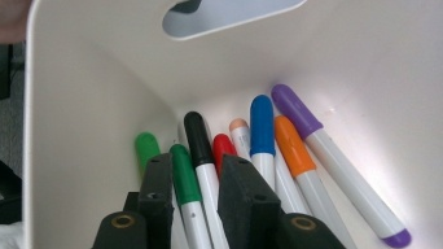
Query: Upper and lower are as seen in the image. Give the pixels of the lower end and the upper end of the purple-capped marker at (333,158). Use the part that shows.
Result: (404,246) and (275,86)
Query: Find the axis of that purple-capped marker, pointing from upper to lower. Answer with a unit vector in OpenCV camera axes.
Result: (0.56, 0.79, -0.24)
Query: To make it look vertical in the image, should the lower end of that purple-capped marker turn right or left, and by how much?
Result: turn it 39° left
